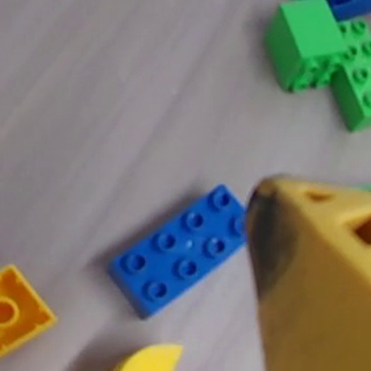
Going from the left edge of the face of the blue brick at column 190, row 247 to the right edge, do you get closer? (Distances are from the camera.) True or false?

false

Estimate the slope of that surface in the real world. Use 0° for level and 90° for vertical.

1°

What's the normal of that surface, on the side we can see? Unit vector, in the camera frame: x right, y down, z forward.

[0.21, -0.35, -0.91]

